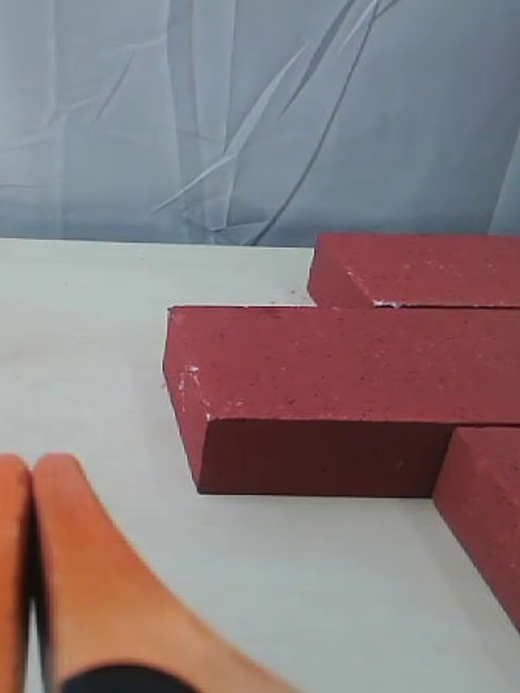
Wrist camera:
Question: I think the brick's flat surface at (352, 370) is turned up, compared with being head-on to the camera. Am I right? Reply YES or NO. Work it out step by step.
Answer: Normal (right, down, forward): x=0.16, y=-0.85, z=-0.49
Result: YES

